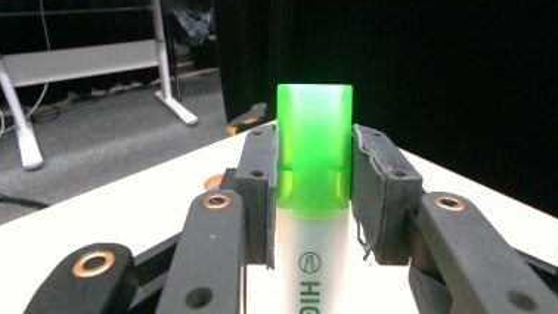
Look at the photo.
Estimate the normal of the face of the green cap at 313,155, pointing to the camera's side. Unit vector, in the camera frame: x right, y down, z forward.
[-0.05, 0.15, -0.99]

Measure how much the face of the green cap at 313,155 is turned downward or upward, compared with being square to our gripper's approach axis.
Up by 12 deg.

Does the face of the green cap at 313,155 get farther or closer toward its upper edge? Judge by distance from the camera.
Closer.

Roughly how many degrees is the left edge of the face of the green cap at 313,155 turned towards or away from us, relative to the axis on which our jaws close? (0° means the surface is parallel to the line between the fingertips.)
Away by 1 deg.

